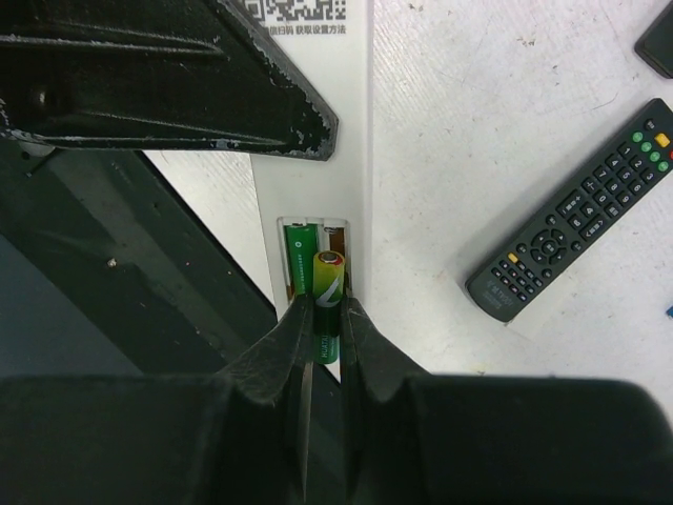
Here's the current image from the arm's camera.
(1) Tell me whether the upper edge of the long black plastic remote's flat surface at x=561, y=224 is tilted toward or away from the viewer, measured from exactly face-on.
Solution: Toward
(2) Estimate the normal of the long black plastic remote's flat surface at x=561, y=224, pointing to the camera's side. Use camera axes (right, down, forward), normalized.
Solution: [0.01, 0.26, -0.97]
